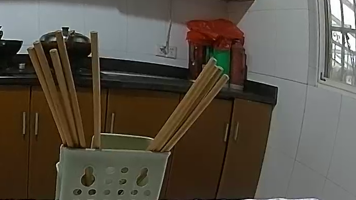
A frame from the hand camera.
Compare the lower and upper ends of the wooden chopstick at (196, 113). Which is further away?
lower
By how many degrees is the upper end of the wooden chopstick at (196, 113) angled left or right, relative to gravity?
30 degrees right
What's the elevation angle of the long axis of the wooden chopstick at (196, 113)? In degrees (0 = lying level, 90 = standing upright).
59 degrees
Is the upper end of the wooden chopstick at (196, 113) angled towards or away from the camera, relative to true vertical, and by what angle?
8 degrees towards
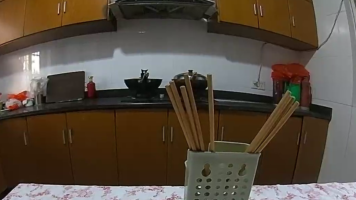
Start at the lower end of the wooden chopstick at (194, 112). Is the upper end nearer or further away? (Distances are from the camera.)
nearer
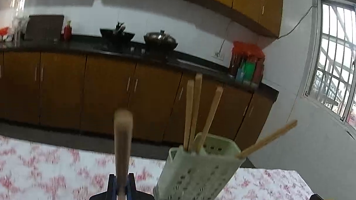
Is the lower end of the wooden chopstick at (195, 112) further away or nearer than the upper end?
further away
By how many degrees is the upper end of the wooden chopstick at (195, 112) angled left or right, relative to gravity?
11 degrees left
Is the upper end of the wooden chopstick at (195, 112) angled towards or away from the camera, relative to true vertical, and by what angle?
24 degrees towards
